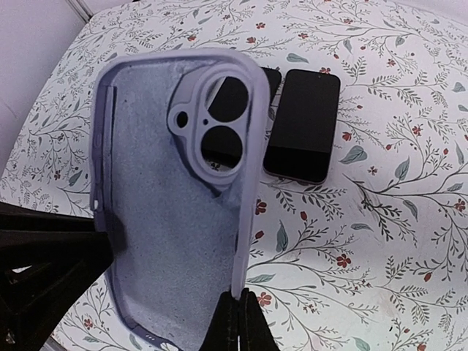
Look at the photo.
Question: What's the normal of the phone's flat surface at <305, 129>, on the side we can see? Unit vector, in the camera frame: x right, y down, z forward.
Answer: x=-0.22, y=-0.31, z=-0.92

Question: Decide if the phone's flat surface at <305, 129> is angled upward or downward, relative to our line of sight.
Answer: Up.

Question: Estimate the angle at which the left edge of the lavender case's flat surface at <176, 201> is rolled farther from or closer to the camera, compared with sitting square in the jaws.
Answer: Farther by 19 degrees.

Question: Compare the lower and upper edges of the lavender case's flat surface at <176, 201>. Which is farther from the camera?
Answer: Lower.

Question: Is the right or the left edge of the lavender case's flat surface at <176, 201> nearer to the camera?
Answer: Right.

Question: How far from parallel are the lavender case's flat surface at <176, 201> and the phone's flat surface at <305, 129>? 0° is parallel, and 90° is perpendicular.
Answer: 30 degrees.

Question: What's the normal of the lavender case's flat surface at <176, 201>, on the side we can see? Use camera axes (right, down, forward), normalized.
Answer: x=-0.34, y=0.19, z=-0.92

